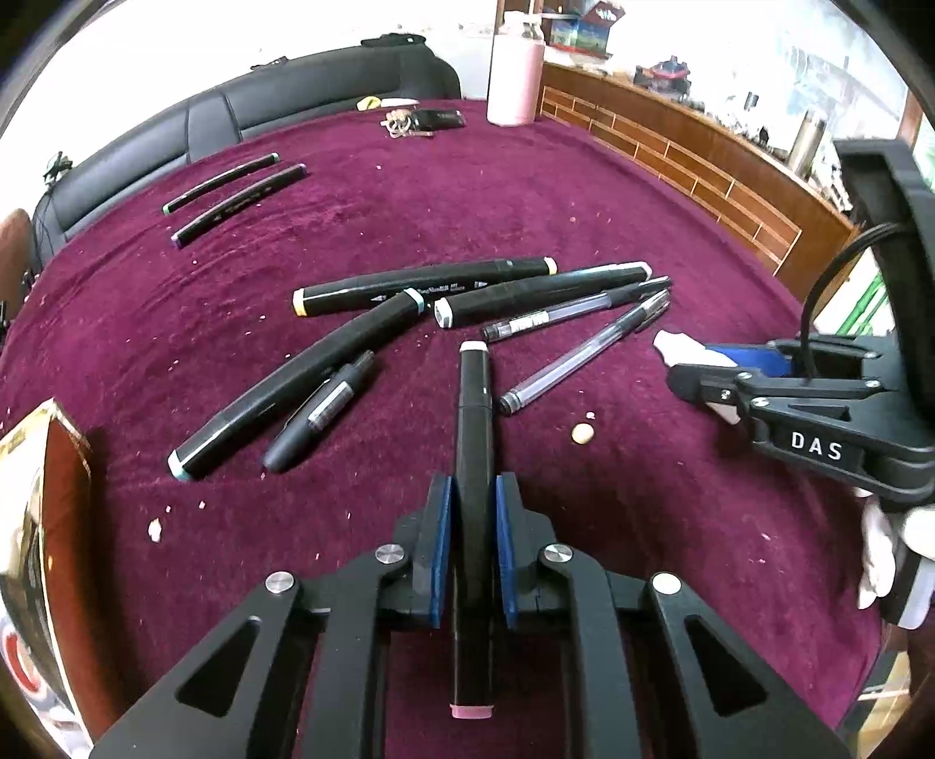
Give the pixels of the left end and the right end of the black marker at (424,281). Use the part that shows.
(293,306) and (556,267)

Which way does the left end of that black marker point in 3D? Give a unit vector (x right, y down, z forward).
[-0.96, 0.18, -0.20]

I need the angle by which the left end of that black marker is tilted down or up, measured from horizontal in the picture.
Down by 8 degrees.

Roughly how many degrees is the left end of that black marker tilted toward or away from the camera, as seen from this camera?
Toward the camera by 8 degrees.

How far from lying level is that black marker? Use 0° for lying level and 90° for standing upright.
1 degree.

